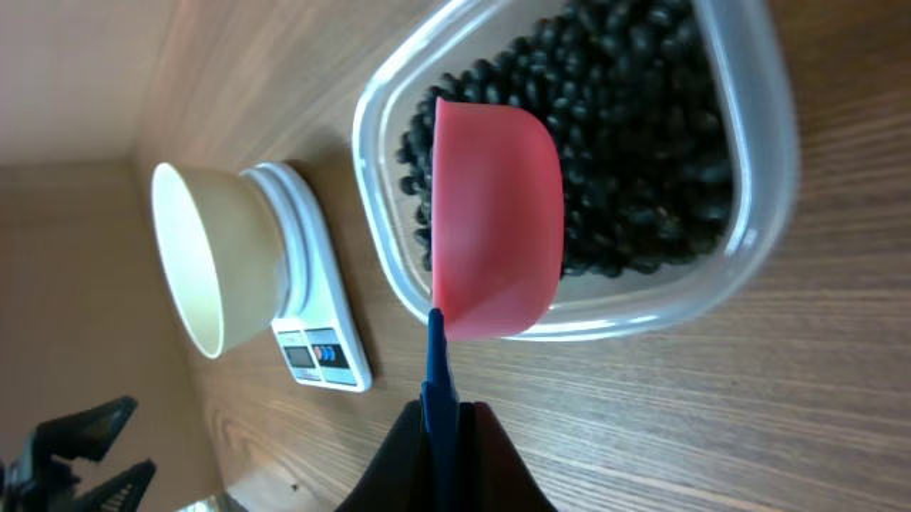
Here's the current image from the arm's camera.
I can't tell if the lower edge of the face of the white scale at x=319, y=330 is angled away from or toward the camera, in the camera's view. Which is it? Away
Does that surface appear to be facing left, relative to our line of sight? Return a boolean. True
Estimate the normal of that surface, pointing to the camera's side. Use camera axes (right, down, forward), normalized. (-0.68, 0.31, -0.66)
